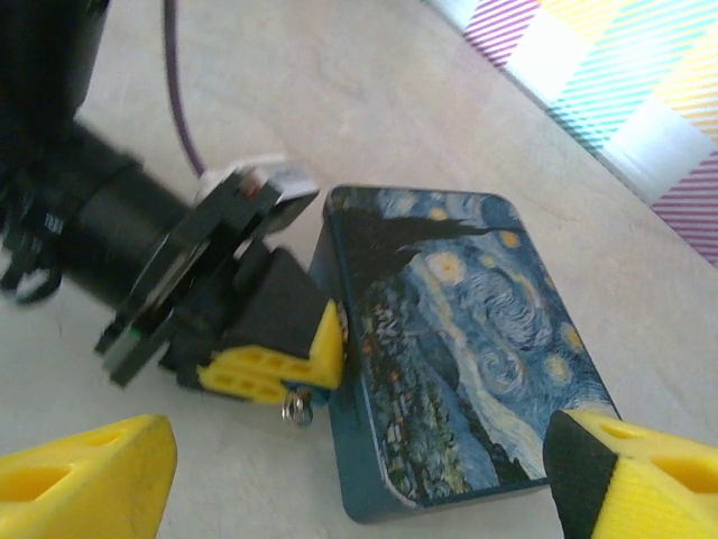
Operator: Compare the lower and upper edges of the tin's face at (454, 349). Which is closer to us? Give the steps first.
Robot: Normal (right, down, forward): [0.25, -0.57, -0.78]
Result: Lower.
